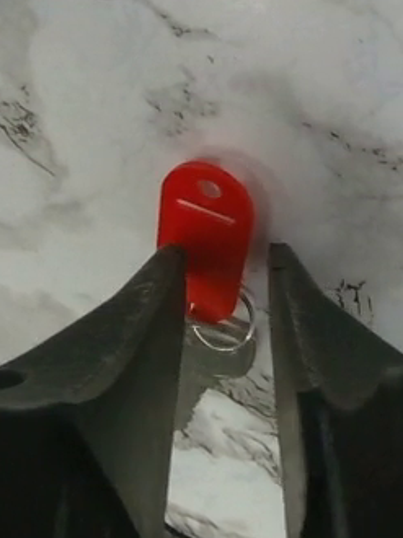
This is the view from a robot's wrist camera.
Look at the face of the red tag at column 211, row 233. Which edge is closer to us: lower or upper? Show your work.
Normal (right, down, forward): x=-0.30, y=0.54, z=-0.79
Result: the upper edge
